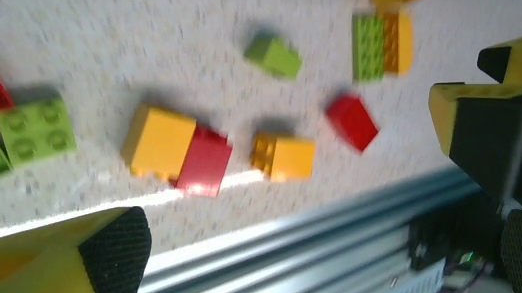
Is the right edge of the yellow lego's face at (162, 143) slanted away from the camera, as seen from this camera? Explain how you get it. Normal (right, down, forward): (0.45, 0.23, -0.86)
Result: yes
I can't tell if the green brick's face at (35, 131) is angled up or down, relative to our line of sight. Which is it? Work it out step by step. Normal (right, down, forward): (0.48, 0.24, -0.84)
Result: down
